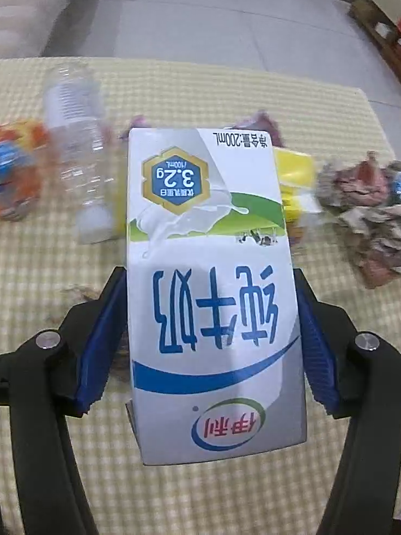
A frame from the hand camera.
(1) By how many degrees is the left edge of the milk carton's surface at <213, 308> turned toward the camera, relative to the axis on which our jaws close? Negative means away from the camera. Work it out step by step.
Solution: Normal (right, down, forward): (0.11, -0.16, -0.98)
Line between the fingertips: (1.00, 0.01, -0.01)
Result: 7
